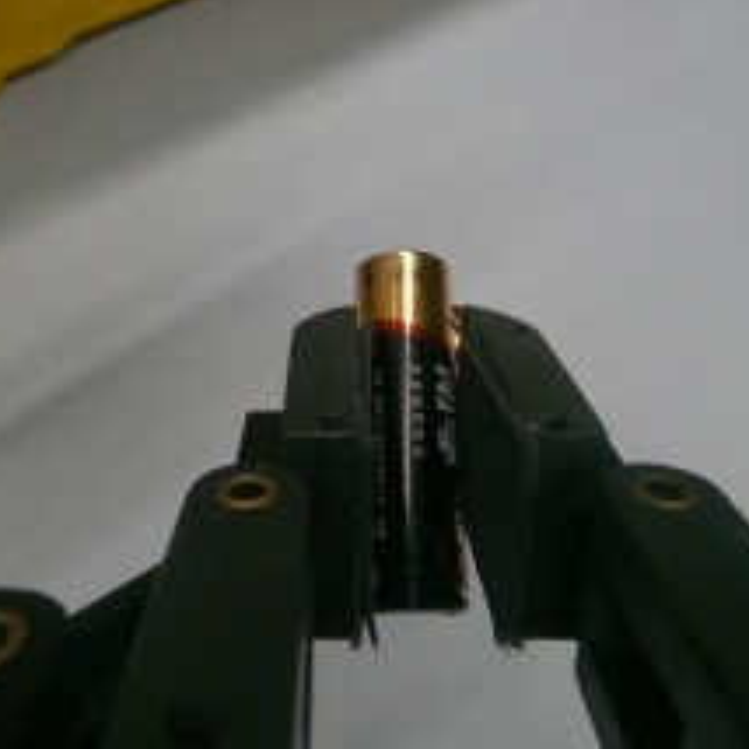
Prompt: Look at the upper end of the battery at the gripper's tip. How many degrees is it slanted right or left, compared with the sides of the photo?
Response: 4° left

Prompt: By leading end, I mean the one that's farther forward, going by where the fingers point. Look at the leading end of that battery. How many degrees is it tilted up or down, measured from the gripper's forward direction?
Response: 57° up

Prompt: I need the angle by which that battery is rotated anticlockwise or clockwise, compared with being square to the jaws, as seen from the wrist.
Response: 3° anticlockwise

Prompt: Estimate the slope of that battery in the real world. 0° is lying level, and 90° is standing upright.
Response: 15°

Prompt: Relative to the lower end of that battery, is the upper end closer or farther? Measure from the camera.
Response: farther

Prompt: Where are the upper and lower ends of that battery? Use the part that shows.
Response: (397, 252) and (424, 611)

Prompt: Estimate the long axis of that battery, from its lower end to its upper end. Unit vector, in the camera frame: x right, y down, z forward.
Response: (-0.06, -0.98, 0.21)

